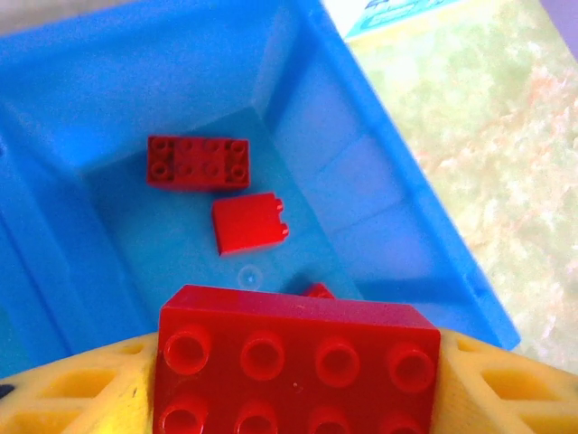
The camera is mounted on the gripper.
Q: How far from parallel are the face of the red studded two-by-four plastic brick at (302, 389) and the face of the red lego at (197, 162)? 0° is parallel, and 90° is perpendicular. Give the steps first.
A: Normal (right, down, forward): (0.03, 0.02, -1.00)
Other normal: (0.23, -0.11, -0.97)
Result: 14°
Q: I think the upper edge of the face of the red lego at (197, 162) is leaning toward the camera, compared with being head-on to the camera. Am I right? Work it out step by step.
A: Normal (right, down, forward): (0.23, -0.11, -0.97)
Result: Nope
